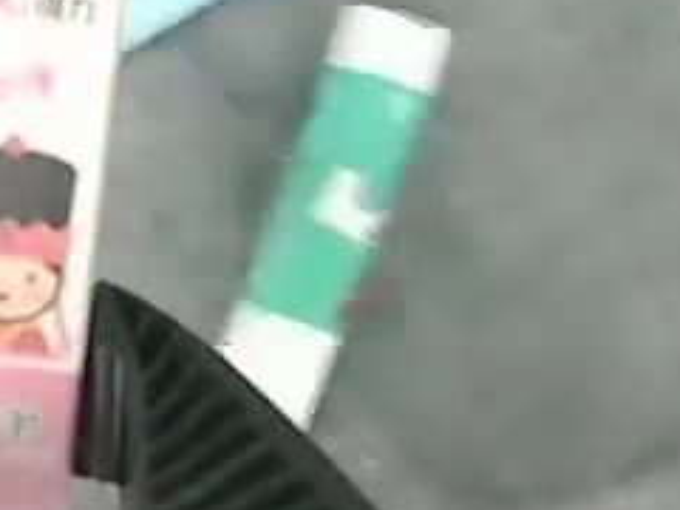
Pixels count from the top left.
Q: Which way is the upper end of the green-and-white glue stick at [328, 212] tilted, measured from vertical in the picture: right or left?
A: Right.
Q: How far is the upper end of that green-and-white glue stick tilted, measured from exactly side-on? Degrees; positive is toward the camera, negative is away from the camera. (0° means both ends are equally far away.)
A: -1
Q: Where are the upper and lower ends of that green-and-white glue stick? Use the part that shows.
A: [397, 13] and [259, 411]
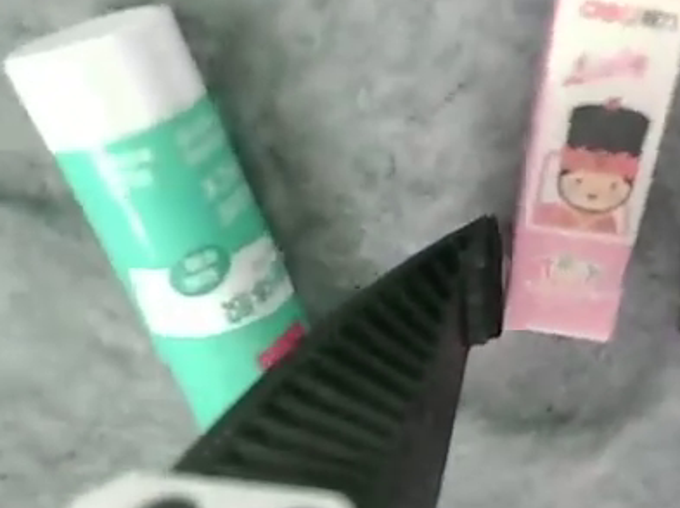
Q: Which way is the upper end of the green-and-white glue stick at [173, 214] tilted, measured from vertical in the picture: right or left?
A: Left.
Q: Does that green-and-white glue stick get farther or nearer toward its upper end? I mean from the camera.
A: Nearer.
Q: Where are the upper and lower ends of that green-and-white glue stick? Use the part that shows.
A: [80, 23] and [262, 397]
